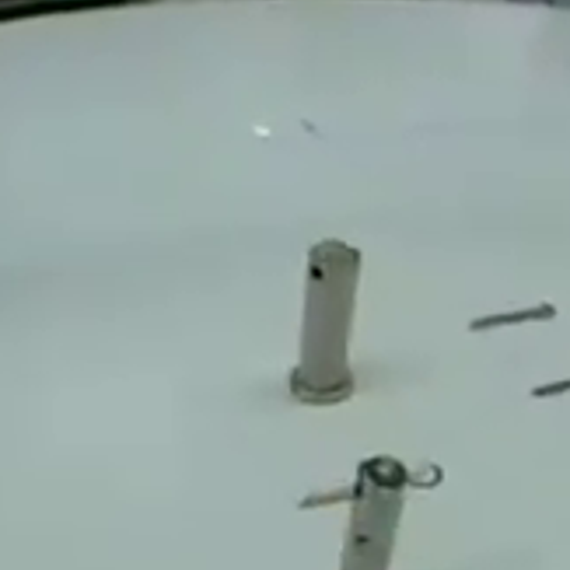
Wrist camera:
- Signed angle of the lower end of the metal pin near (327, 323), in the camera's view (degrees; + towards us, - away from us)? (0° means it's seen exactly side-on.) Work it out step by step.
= Ends: lower (319, 404); upper (335, 242)
Axis, upper to lower (right, down, forward): (-0.05, 0.85, 0.52)
Result: -35
